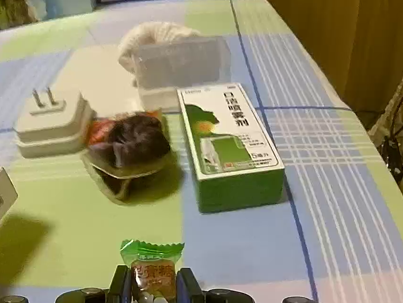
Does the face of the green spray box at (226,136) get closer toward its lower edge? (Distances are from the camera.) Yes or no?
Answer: yes
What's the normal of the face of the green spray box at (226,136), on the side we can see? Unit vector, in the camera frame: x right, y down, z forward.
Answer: [-0.04, -0.78, -0.63]
